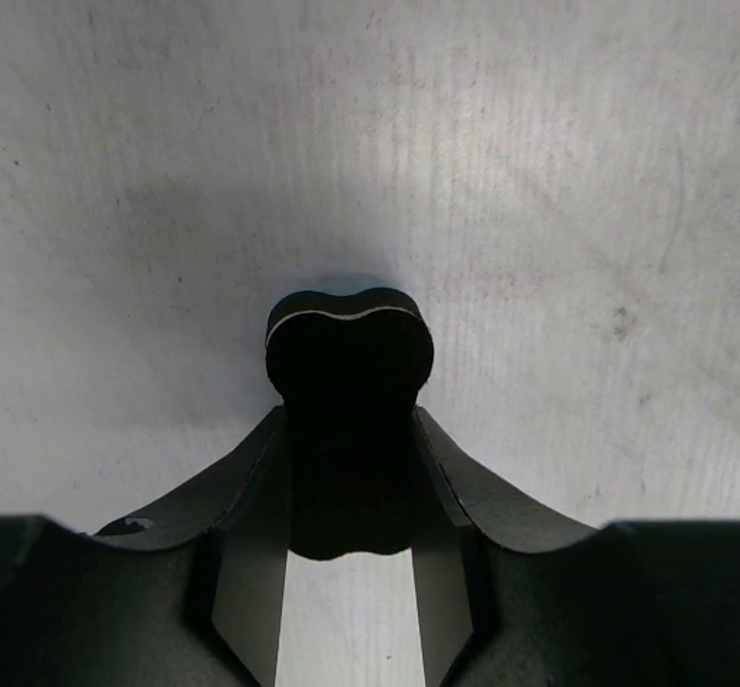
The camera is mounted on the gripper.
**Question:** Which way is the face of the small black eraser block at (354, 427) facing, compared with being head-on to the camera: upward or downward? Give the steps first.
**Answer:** Normal (right, down, forward): x=0.11, y=0.34, z=-0.93
Result: Downward.

